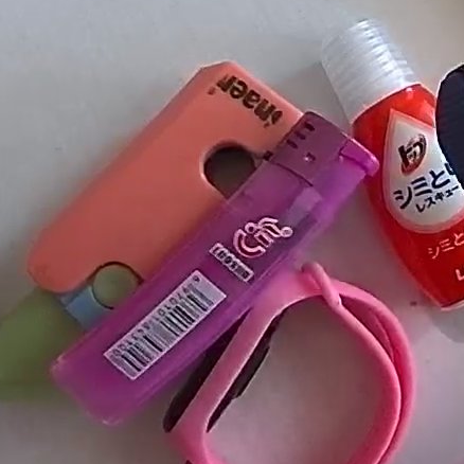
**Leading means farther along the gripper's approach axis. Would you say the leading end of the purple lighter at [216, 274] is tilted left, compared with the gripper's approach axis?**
No

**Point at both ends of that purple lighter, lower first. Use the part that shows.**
[79, 405] and [341, 129]

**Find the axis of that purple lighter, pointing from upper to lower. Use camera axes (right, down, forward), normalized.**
x=-0.65, y=0.76, z=-0.04

